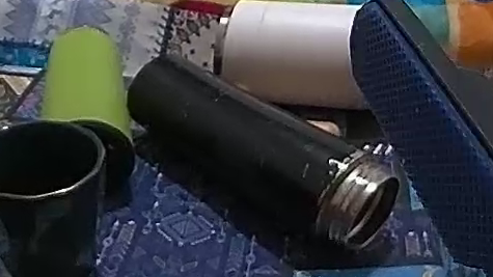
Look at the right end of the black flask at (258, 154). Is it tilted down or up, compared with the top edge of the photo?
down
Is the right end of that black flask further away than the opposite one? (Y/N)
N
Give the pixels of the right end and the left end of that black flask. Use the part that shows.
(383, 226) and (136, 76)
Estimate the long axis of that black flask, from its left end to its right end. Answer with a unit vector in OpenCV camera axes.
(0.70, 0.45, -0.55)
